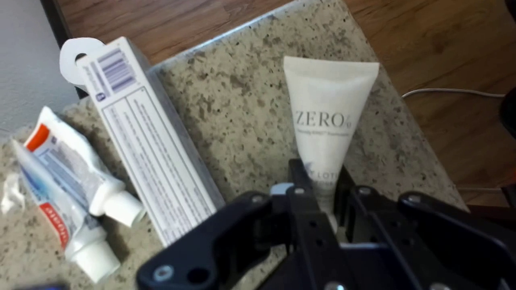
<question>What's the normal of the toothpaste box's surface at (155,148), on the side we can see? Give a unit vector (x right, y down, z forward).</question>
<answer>[-0.04, -0.18, -0.98]</answer>
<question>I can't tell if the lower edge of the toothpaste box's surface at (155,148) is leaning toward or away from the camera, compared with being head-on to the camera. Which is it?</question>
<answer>Toward</answer>
